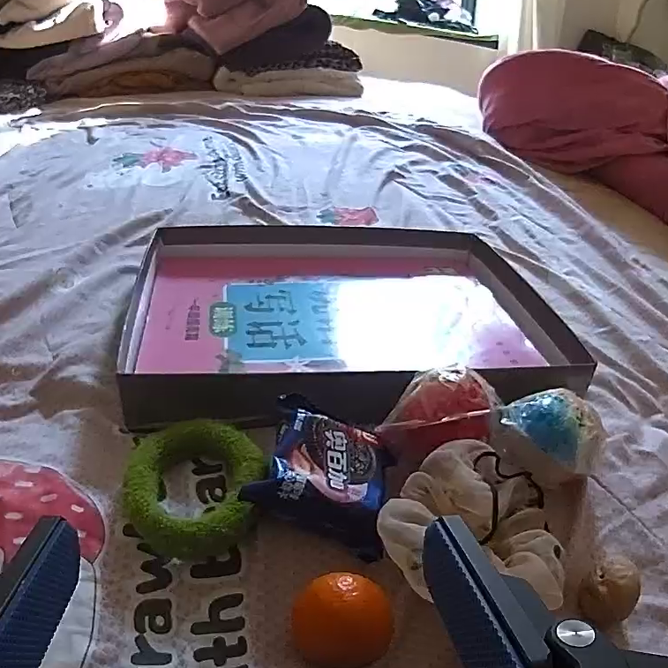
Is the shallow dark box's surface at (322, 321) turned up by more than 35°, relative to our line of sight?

yes

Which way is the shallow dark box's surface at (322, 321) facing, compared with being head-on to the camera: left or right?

right

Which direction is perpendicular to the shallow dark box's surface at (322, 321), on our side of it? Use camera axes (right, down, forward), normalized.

x=0.09, y=-0.85, z=-0.52

